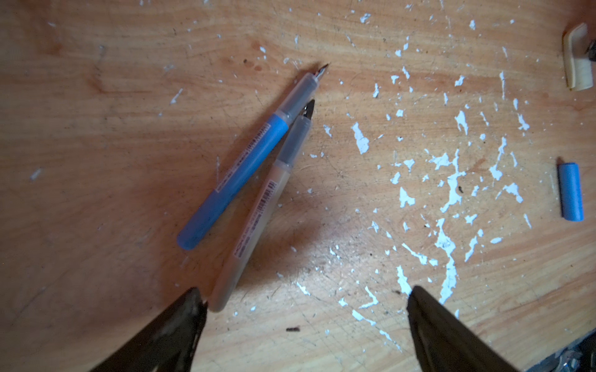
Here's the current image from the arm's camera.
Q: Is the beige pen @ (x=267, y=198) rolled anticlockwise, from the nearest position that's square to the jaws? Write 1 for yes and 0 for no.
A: 0
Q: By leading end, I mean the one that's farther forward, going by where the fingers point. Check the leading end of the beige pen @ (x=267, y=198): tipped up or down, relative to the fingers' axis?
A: up
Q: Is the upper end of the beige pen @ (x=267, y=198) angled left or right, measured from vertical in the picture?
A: right
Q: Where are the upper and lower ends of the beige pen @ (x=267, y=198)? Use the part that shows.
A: (x=315, y=100) and (x=213, y=311)
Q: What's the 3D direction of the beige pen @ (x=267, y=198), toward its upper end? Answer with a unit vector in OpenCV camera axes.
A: [0.45, -0.89, 0.06]
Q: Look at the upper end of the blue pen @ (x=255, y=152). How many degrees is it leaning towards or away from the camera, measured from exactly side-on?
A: 6° away
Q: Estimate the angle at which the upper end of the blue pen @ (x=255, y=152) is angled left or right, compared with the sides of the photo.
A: 38° right
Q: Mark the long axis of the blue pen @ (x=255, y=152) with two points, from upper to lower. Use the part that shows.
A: (x=326, y=62) and (x=181, y=247)
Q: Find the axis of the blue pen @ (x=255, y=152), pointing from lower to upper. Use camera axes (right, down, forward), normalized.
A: [0.61, -0.78, 0.10]
